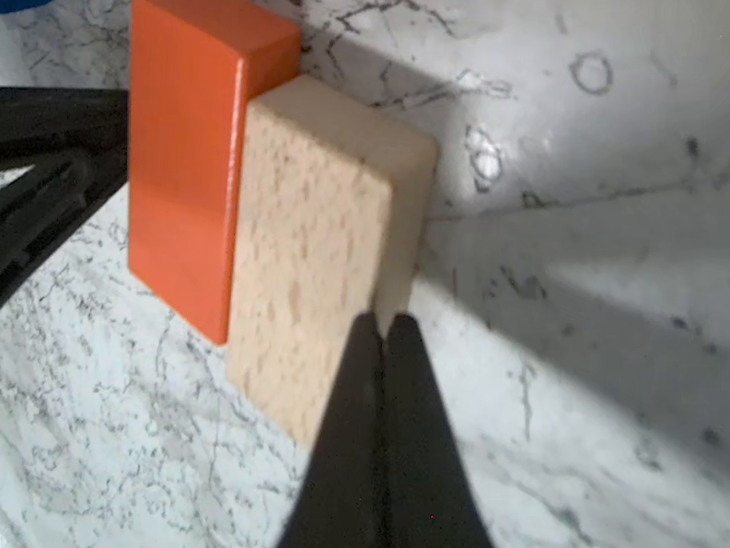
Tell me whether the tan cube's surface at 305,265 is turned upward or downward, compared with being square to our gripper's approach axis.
Up
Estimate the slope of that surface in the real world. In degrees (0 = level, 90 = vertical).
1 degree
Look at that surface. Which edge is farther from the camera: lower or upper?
Lower
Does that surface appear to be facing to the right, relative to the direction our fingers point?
No
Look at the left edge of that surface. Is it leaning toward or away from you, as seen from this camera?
Away
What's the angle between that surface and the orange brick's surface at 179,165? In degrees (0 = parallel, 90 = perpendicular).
2 degrees
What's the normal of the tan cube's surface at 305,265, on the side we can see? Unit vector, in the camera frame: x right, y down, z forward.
(-0.57, 0.49, -0.66)
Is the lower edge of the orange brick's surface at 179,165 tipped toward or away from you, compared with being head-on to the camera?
Away
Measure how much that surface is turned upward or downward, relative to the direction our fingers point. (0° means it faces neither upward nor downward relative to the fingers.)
13 degrees up
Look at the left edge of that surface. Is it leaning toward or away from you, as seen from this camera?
Away
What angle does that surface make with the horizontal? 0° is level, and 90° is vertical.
2 degrees
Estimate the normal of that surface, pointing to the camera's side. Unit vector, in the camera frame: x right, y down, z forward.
(-0.60, 0.48, -0.64)
